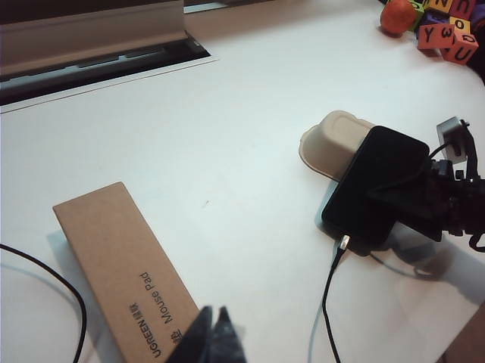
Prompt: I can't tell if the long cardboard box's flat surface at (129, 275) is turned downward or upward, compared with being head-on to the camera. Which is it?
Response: up

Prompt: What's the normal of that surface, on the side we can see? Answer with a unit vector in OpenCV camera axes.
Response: (0.17, -0.60, -0.78)

